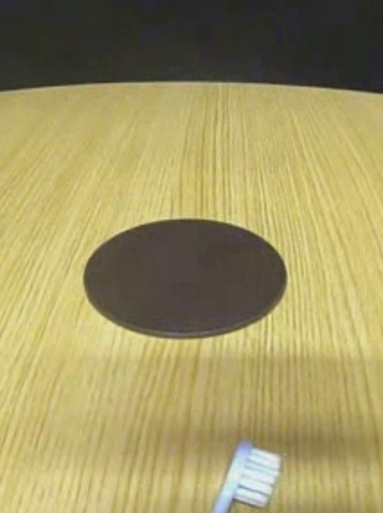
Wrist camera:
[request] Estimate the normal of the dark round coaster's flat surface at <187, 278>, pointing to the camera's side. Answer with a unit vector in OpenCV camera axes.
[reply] (0.00, -0.82, -0.58)
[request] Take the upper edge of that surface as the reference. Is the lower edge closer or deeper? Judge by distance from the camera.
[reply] Closer
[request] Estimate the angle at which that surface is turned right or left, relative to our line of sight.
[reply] 0 degrees
